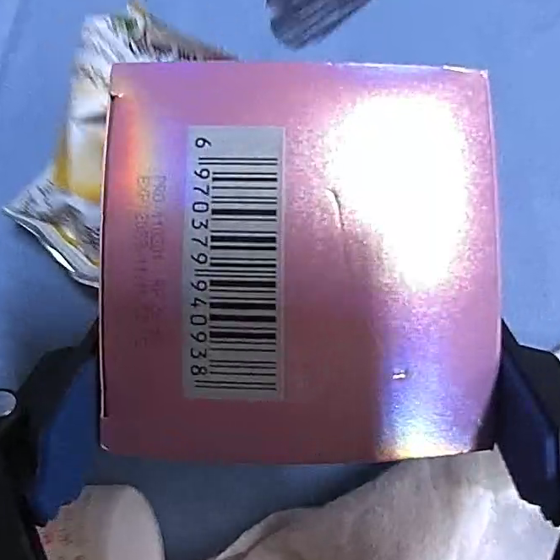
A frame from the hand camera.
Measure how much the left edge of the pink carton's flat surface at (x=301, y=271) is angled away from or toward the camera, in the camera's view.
2° toward
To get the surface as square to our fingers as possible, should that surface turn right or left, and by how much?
turn it 1° left
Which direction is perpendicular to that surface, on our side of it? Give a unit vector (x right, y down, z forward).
x=0.00, y=0.02, z=-1.00
